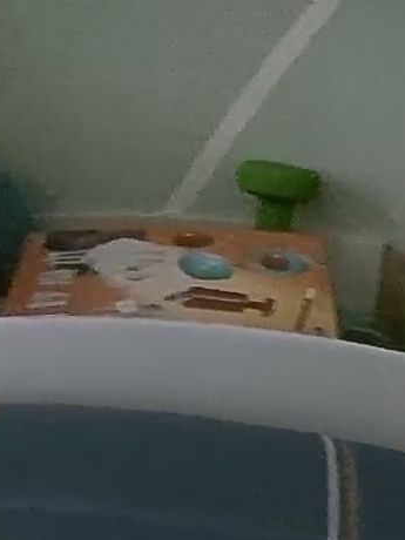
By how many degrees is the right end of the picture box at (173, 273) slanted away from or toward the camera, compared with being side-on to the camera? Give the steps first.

Ends: right (344, 288); left (2, 278)
Axis, left to right (right, down, forward): [1.00, 0.03, -0.06]
Result: 6° toward the camera

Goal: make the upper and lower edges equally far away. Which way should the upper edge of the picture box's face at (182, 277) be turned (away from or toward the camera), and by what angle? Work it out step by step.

Normal (right, down, forward): [-0.01, -0.83, -0.56]
Result: turn it 56° toward the camera

